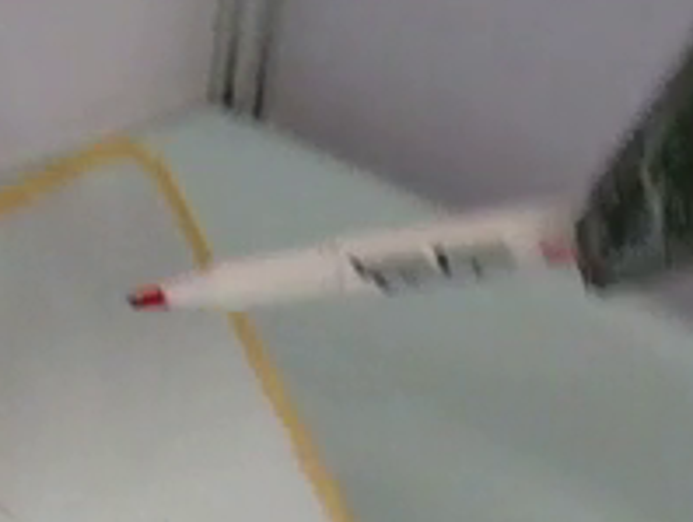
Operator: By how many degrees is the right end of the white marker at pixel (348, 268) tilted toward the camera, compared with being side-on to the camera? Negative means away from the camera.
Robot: 5
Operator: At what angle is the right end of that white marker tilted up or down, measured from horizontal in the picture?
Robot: 9° up
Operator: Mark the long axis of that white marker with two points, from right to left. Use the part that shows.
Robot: (574, 232) and (131, 303)
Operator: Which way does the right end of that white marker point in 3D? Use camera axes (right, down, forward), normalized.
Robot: [0.99, -0.15, -0.09]
